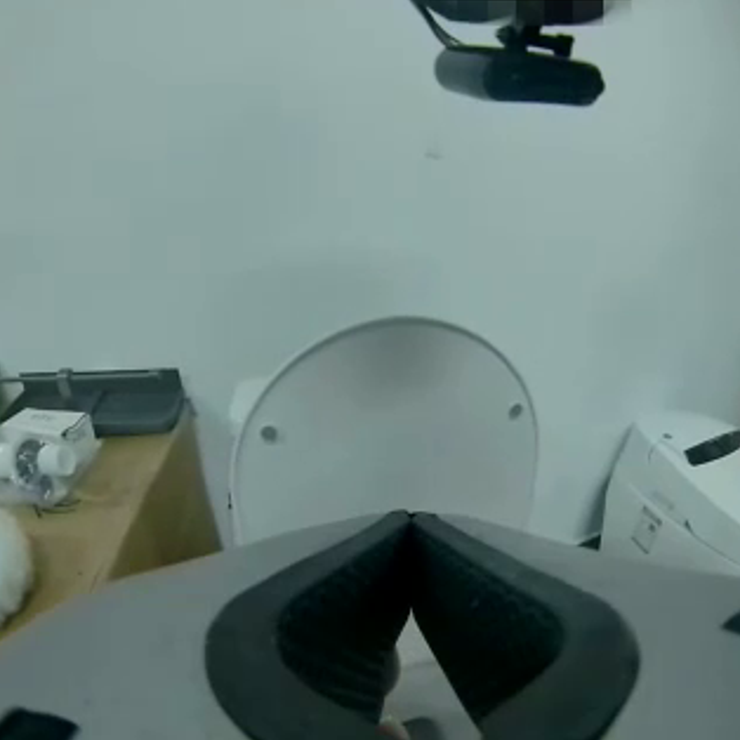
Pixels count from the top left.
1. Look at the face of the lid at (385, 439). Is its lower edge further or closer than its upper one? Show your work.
Normal (right, down, forward): (0.21, 0.23, -0.95)
Result: further
